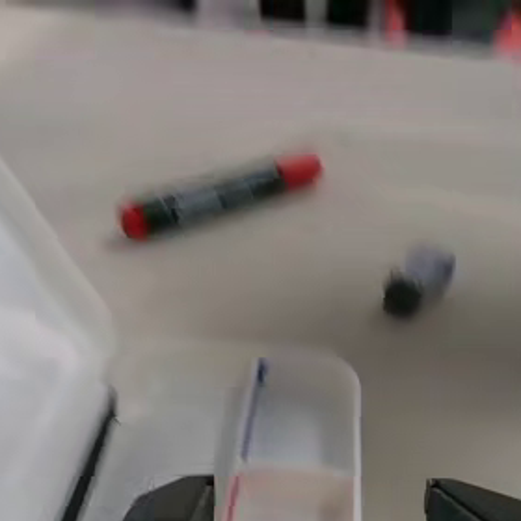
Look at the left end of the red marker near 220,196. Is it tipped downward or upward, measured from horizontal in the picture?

down

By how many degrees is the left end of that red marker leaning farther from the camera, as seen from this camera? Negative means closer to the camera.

-34

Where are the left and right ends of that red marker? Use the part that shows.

121,227 and 320,164

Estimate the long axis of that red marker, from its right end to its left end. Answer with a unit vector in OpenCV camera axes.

(-0.77, 0.29, -0.56)

